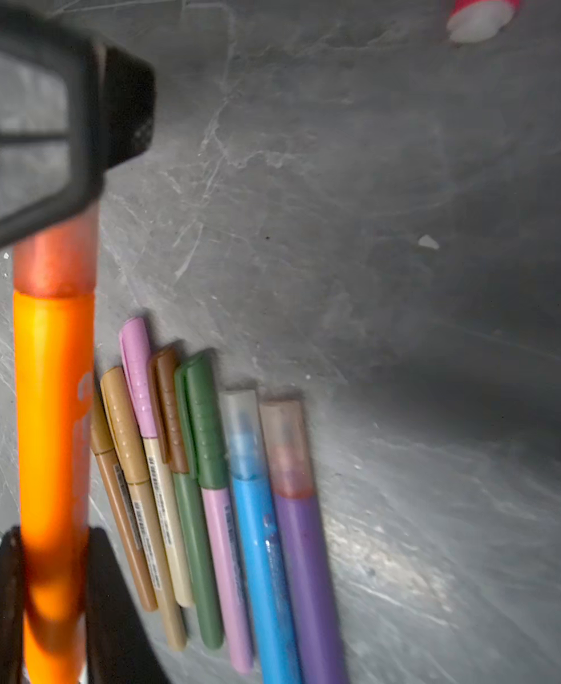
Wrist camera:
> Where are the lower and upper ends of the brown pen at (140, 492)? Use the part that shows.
(179, 650) and (110, 368)
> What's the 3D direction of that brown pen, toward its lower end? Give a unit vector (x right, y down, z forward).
[0.25, 0.97, 0.06]
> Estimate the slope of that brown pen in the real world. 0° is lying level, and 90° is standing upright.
2 degrees
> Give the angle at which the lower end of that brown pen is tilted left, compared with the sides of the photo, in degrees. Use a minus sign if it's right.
-14
